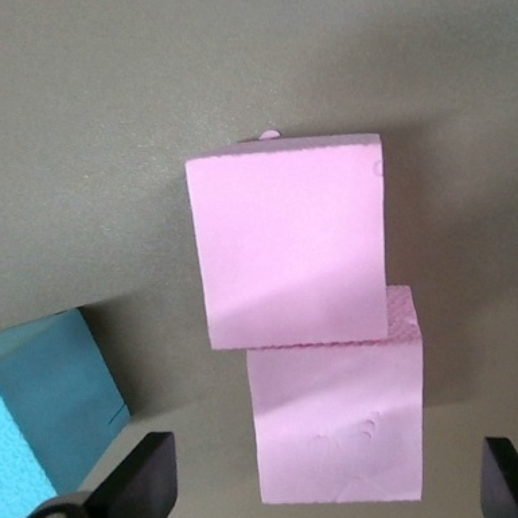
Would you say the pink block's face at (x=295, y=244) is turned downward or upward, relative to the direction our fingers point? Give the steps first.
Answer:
Normal (right, down, forward): x=-0.19, y=0.27, z=-0.95
Fingers: x=0.19, y=-0.07, z=0.98
Result: Down
